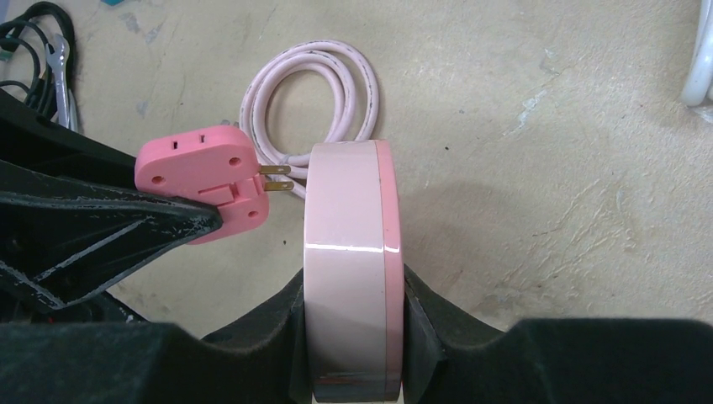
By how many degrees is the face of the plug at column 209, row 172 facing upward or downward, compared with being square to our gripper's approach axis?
0 deg
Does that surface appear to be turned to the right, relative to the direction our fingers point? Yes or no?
Yes
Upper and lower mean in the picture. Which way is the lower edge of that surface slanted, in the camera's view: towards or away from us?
Away from us
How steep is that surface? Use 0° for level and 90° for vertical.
68 deg
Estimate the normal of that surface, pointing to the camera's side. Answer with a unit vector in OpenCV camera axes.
x=0.36, y=0.67, z=-0.65
